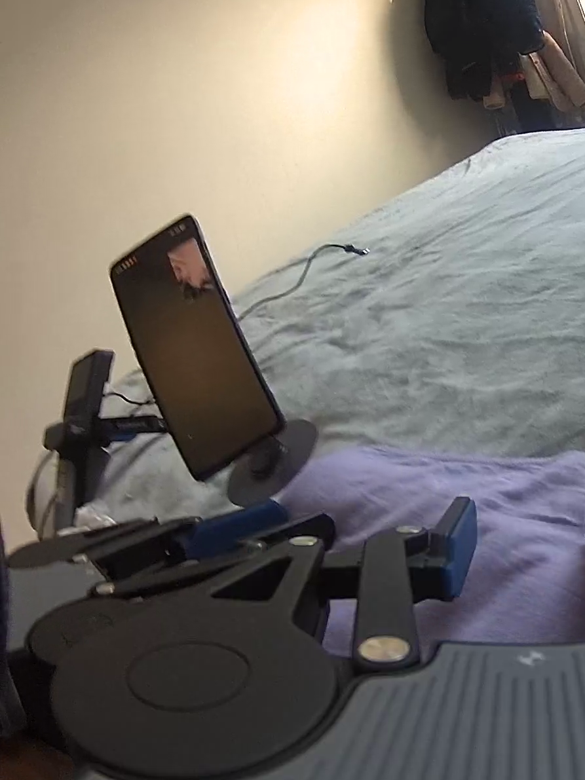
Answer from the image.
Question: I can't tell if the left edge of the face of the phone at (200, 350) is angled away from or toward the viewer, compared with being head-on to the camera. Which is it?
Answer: Away.

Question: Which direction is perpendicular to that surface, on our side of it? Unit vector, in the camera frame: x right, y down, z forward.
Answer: x=-0.17, y=-0.02, z=-0.98

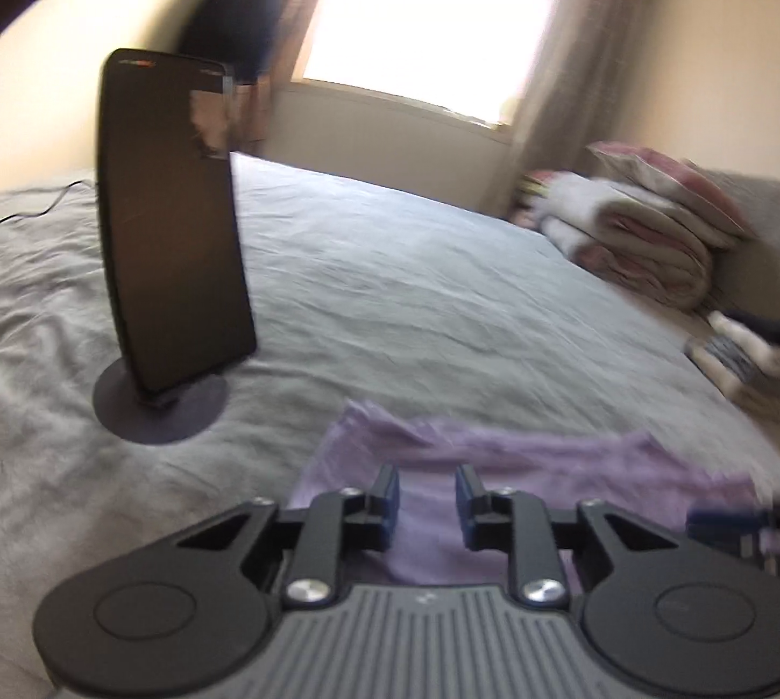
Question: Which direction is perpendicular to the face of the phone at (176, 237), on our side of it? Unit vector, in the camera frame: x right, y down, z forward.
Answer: x=0.86, y=0.01, z=-0.50

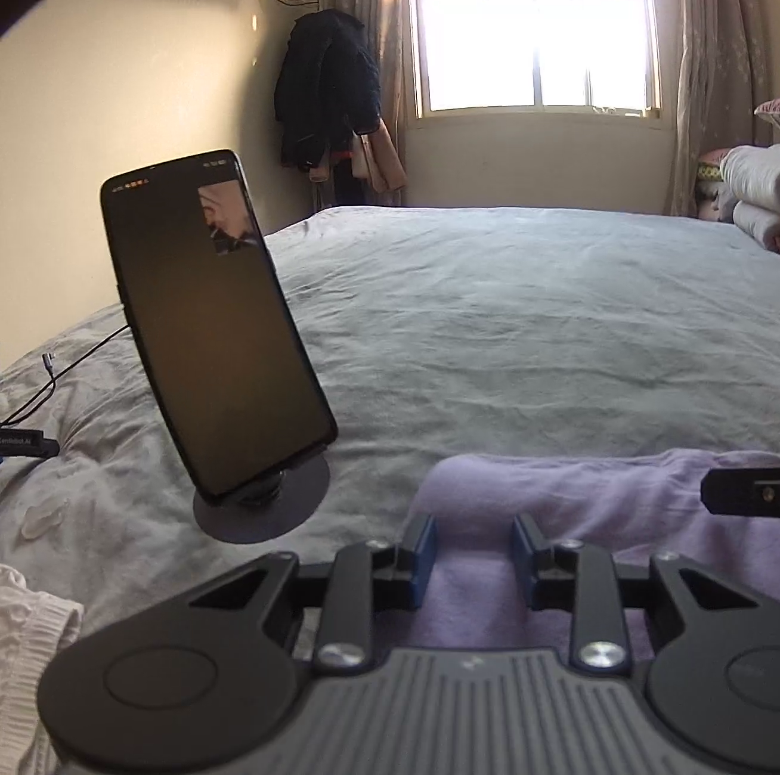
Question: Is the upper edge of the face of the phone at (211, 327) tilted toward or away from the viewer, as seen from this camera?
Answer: Away.

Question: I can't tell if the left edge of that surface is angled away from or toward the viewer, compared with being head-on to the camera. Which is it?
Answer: Toward.

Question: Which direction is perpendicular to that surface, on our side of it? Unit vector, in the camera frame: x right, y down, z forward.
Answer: x=0.52, y=-0.13, z=-0.85

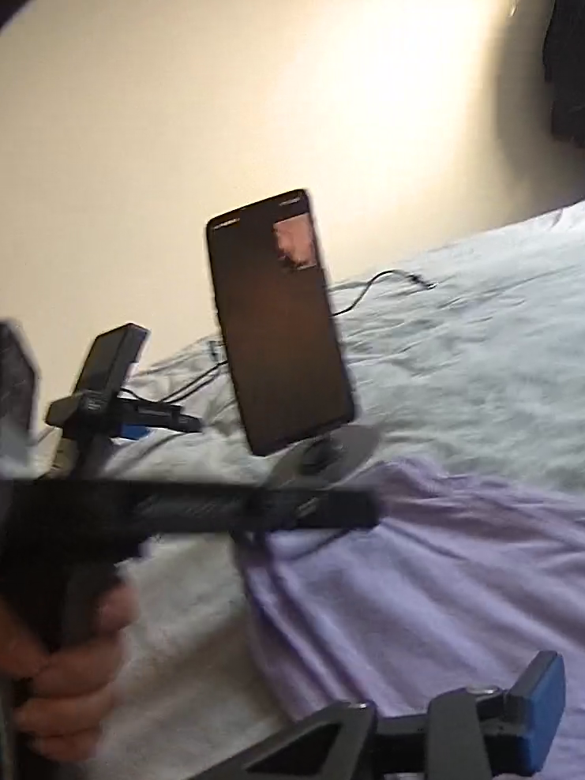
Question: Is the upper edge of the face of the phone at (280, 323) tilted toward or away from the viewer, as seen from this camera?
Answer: Away.

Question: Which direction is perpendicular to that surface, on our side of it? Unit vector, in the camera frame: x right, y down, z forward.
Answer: x=-0.15, y=-0.16, z=-0.98

